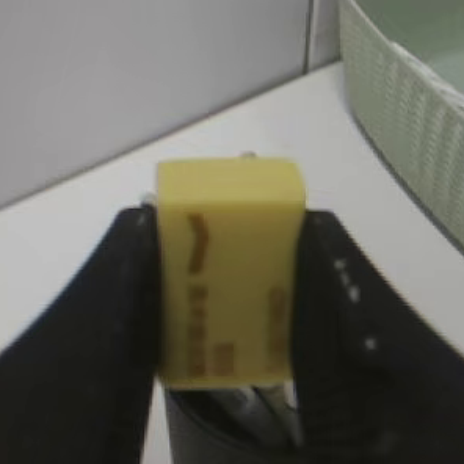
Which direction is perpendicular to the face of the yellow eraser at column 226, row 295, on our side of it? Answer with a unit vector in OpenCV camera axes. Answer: (0.12, 0.52, -0.85)
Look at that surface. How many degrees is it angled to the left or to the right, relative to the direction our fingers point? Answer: to the right by 5°
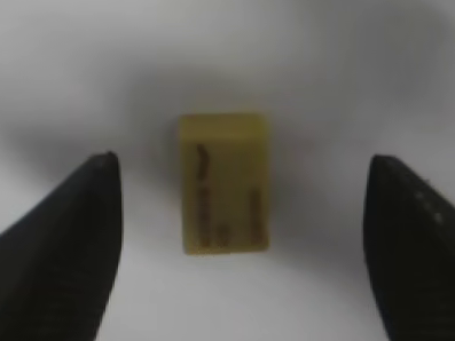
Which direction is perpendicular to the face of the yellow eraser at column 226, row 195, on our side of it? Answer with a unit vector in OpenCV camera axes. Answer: (0.04, 0.42, -0.91)
